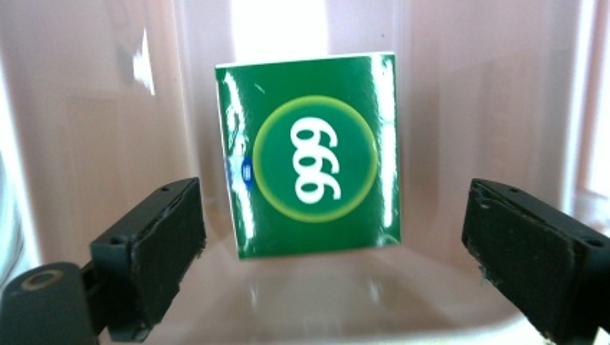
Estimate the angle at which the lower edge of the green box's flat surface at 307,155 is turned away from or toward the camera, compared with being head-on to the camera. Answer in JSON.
{"direction": "away", "degrees": 6}

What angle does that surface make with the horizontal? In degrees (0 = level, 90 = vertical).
2 degrees

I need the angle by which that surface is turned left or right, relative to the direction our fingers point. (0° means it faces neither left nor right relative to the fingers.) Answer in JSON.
{"direction": "right", "degrees": 2}

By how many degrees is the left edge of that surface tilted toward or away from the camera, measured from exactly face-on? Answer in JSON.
{"direction": "toward", "degrees": 3}

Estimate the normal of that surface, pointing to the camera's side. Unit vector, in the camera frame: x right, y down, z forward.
[0.04, 0.15, -0.99]

